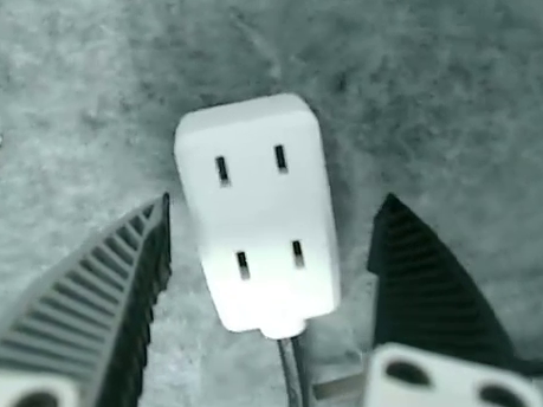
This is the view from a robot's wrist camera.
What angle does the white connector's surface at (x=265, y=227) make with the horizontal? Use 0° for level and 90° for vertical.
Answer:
3 degrees
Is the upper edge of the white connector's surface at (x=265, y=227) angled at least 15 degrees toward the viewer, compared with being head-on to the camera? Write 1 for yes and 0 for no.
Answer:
1
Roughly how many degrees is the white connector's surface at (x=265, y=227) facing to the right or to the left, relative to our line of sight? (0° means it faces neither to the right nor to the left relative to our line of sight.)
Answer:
to the right by 6 degrees
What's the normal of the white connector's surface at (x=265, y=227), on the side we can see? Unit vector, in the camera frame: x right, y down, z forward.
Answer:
(0.10, 0.43, -0.90)
